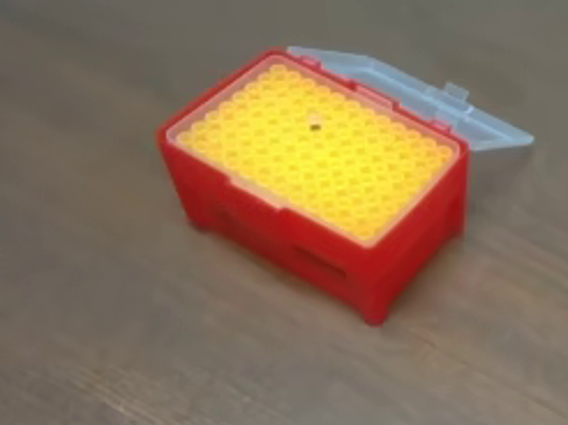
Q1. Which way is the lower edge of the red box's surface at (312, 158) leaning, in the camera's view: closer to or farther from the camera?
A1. closer to the camera

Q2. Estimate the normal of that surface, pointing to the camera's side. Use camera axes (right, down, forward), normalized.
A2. (-0.11, -0.67, -0.73)

